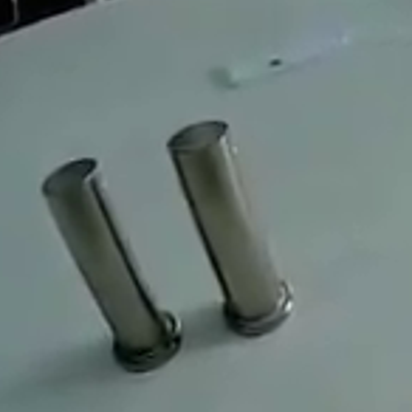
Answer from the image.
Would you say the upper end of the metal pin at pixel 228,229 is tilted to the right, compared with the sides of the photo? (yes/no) No
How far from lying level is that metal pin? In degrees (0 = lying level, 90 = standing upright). 88°
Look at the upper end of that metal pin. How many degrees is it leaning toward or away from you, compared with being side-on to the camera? 31° toward
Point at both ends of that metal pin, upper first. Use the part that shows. 192,125 and 271,330
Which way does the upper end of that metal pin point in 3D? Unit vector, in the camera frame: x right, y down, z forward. [-0.32, -0.83, -0.46]
